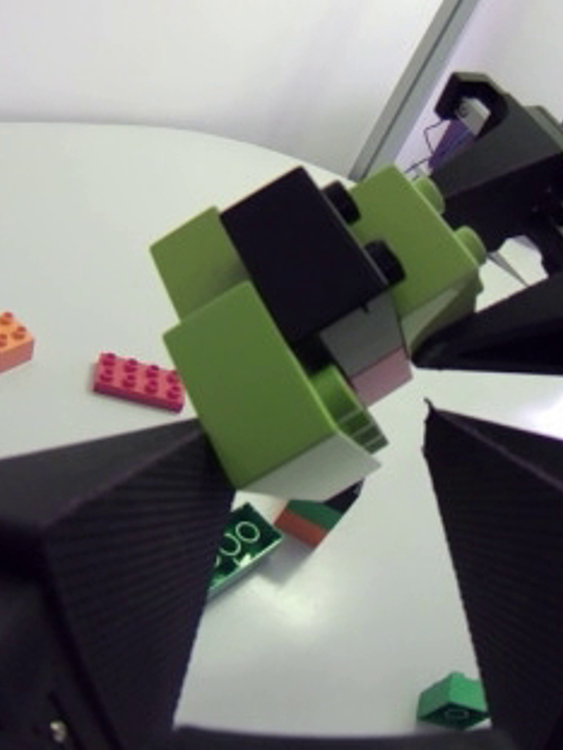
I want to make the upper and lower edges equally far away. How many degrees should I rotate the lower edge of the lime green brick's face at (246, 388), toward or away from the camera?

turn it away from the camera by 1°

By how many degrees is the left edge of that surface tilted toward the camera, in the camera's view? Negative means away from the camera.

-24

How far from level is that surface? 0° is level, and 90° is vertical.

65°

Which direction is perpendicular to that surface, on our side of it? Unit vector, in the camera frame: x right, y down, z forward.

(-0.35, -0.04, -0.94)

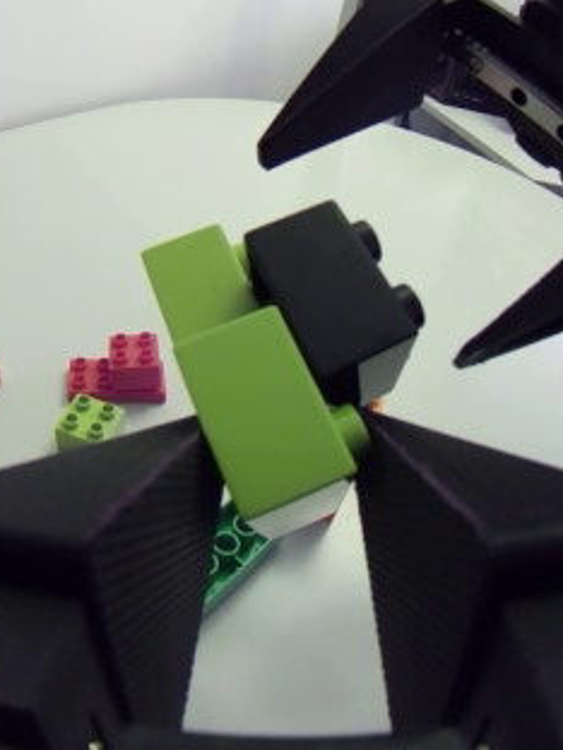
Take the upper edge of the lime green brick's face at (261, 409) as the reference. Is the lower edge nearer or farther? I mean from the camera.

nearer

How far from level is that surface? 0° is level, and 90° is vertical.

35°

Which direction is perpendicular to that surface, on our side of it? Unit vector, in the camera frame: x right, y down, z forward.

(-0.09, -0.27, -0.96)

